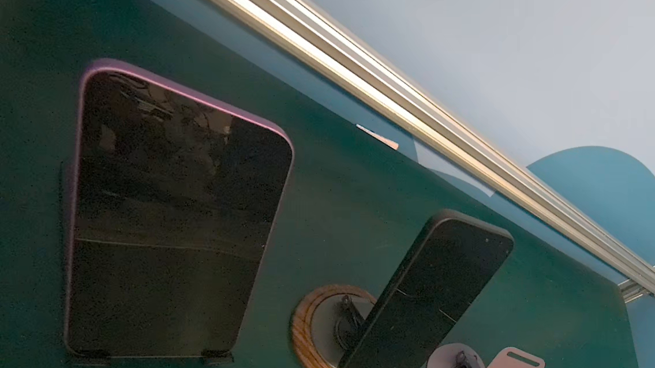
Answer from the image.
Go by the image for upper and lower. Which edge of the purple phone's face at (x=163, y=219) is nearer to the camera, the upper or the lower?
The upper edge
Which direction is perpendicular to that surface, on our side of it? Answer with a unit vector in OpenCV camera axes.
(0.21, 0.49, -0.85)
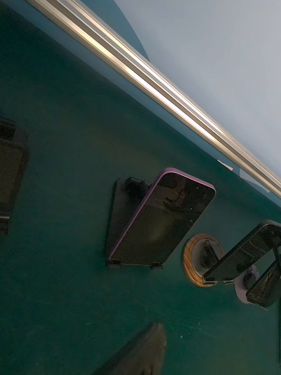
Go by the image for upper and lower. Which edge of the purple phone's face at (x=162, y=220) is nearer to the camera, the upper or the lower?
The upper edge
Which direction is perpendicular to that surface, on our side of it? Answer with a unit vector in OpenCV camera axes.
(0.05, 0.61, -0.79)
